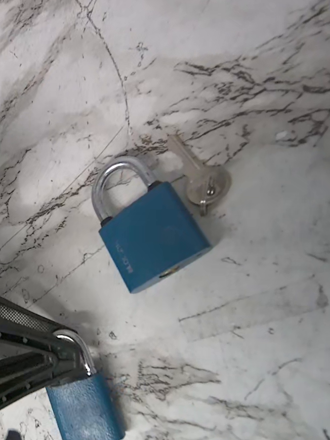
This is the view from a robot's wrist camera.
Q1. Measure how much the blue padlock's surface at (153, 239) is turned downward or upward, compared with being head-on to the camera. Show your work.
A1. Normal (right, down, forward): x=-0.31, y=-0.17, z=-0.93
Result: upward by 8 degrees

